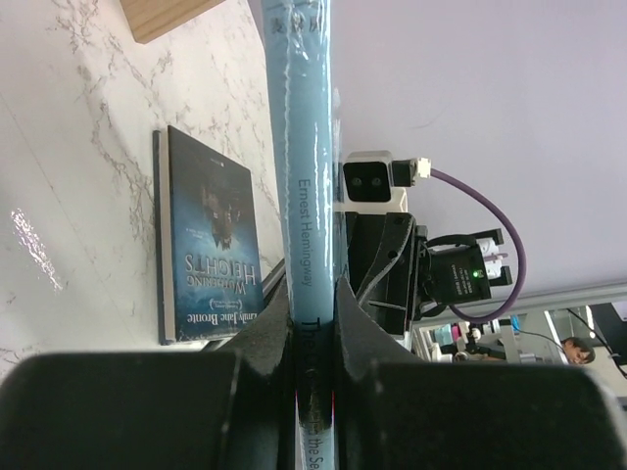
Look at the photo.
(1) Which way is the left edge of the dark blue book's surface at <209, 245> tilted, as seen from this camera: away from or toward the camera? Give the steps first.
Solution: Normal (right, down, forward): [0.89, -0.22, -0.40]
Result: toward
